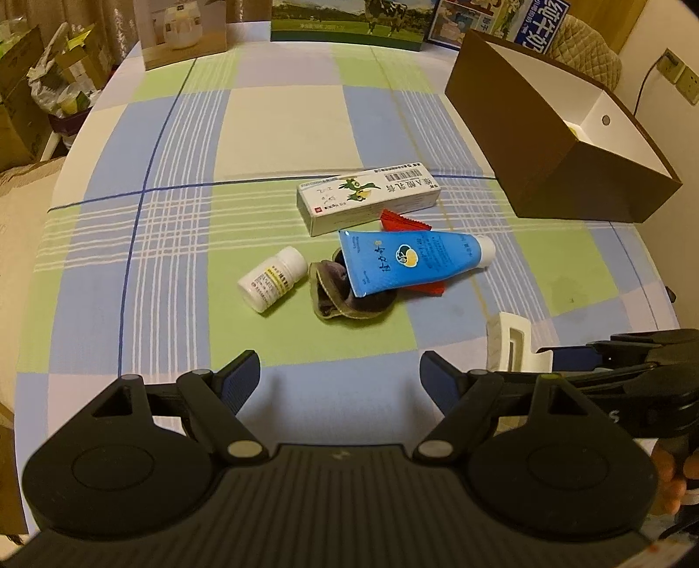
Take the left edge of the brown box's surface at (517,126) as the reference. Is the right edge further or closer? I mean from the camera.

closer

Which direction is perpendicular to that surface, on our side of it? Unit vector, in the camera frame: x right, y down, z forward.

x=-0.98, y=0.09, z=-0.20

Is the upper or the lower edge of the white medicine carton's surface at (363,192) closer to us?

lower

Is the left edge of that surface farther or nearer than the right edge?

nearer

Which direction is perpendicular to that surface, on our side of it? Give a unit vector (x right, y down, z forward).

x=0.16, y=-0.47, z=-0.87

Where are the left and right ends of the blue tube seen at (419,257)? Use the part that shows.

(342,267) and (494,248)

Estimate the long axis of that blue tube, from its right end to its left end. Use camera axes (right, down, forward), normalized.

x=-0.92, y=0.14, z=-0.37

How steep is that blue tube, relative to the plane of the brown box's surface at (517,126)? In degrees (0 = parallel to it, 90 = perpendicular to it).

80 degrees

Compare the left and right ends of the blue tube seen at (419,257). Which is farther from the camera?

right

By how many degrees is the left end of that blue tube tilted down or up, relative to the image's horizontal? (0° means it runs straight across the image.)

7 degrees down

